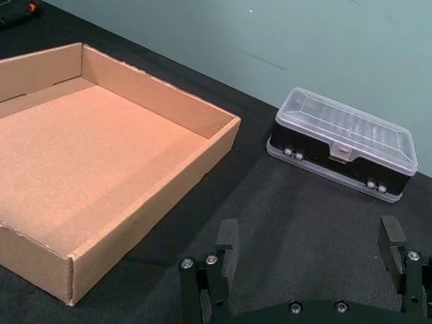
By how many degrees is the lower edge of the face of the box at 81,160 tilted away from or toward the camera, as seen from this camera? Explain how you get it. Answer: Normal (right, down, forward): x=0.21, y=-0.76, z=-0.62
Result: 50 deg toward the camera
